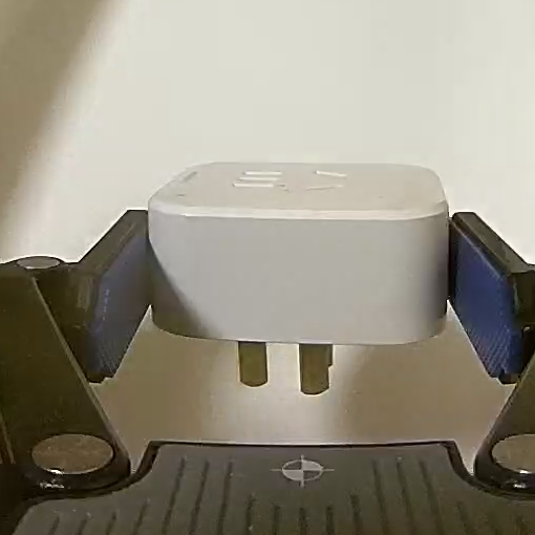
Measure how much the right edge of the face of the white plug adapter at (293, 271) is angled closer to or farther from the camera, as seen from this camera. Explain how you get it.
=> Normal (right, down, forward): [-0.16, 0.41, -0.90]
Result: 8° closer
